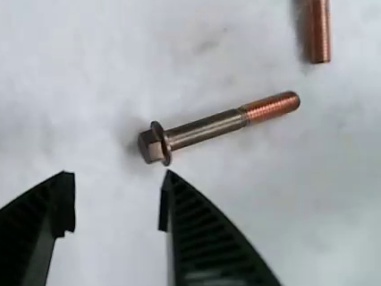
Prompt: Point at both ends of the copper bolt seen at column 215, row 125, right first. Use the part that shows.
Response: column 298, row 97 and column 140, row 151

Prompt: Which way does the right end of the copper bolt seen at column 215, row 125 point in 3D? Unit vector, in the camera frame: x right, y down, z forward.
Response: x=0.88, y=-0.32, z=0.34

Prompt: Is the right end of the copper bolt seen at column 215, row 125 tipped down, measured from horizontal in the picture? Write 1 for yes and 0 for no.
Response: 0

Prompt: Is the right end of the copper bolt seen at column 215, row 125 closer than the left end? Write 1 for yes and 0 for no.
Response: 0

